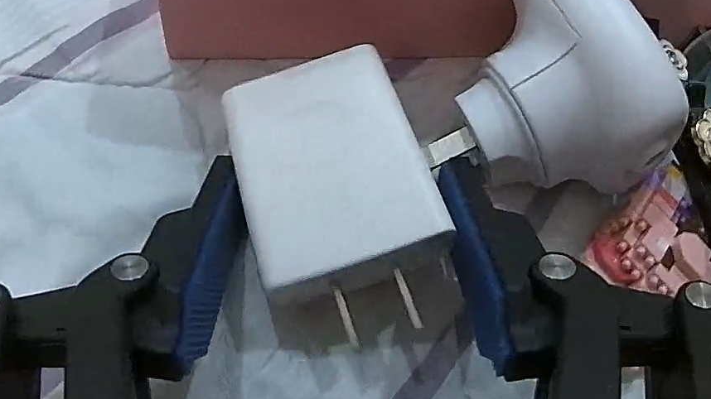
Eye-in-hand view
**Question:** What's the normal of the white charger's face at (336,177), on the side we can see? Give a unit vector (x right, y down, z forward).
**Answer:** x=-0.05, y=-0.32, z=-0.94

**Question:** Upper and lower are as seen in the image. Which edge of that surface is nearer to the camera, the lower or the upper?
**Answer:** lower

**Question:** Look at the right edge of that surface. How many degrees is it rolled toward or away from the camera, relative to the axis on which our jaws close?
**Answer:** 5 deg toward

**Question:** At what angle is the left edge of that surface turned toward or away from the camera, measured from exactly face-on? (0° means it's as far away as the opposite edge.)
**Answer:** 5 deg away

